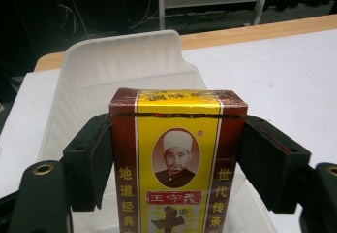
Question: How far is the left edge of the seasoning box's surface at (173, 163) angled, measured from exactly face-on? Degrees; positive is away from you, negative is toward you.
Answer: -5

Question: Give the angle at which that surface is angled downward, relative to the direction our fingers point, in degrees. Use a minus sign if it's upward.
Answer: 2

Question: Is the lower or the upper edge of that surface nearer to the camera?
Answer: Upper

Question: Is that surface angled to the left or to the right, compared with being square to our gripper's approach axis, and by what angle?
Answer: 0°

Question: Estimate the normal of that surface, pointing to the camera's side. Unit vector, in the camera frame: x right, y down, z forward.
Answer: (0.05, 0.33, -0.94)

